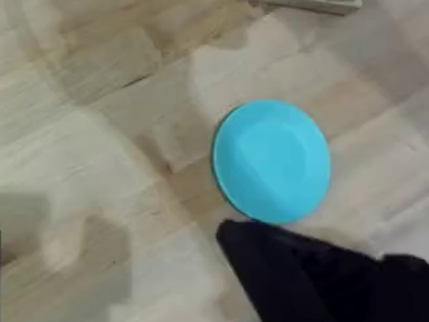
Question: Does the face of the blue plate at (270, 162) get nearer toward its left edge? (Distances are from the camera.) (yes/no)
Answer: yes

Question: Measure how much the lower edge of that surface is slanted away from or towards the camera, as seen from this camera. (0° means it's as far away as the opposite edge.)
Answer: towards by 12 deg

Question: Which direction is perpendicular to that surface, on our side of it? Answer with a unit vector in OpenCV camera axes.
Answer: [0.49, -0.18, -0.85]

